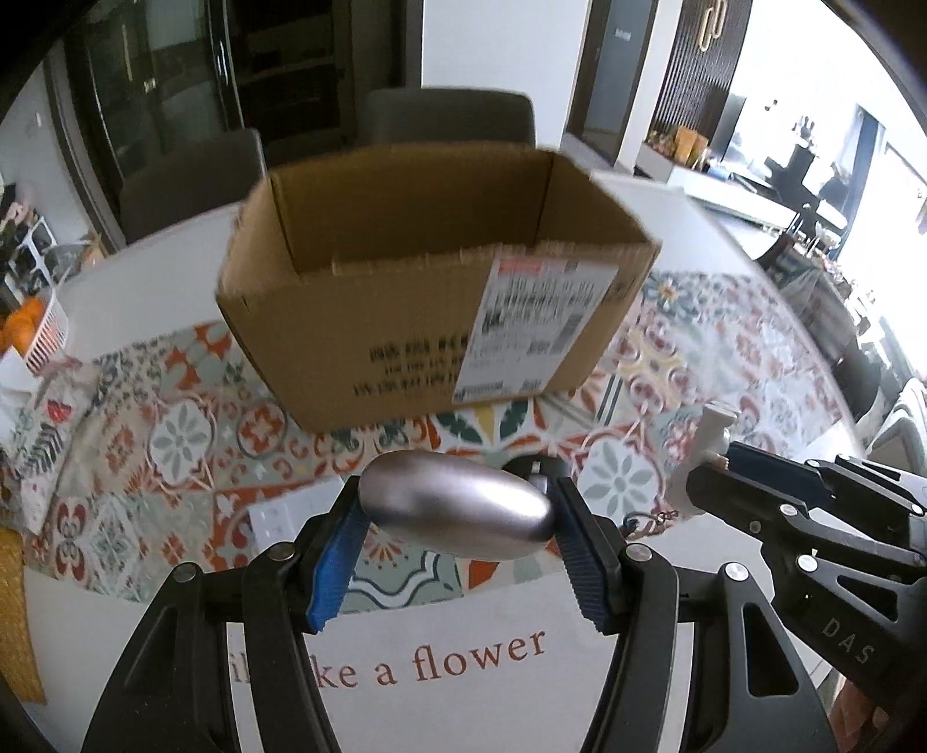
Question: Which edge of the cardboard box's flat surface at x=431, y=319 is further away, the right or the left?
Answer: right

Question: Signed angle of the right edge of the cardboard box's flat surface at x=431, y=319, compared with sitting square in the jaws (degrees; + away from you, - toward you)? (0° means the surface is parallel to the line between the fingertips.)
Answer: 12

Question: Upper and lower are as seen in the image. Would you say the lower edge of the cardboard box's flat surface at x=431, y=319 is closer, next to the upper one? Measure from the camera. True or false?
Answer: false

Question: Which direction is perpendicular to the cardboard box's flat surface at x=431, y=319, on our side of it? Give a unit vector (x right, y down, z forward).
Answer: (0.22, 0.82, -0.53)

